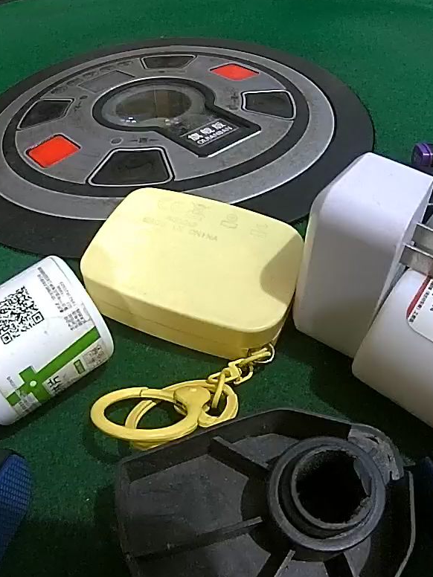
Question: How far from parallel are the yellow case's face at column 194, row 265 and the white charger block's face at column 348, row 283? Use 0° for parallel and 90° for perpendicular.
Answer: 81°

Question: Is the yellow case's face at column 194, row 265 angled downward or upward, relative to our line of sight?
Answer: upward

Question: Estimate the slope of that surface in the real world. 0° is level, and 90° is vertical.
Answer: 4°

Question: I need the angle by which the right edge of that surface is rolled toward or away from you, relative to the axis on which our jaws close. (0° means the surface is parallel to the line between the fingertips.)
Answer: 1° away from me

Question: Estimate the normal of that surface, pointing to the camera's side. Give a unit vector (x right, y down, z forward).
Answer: [0.03, -0.60, -0.80]

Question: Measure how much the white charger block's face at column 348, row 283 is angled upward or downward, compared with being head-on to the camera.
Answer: 37° downward

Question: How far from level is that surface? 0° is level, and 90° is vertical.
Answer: 83°

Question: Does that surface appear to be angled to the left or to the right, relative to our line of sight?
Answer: to the left

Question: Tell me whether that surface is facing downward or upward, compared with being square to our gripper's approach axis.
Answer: downward

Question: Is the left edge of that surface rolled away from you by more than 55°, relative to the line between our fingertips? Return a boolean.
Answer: false

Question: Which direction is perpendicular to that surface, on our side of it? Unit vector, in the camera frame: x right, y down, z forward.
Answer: [-0.51, 0.58, -0.64]

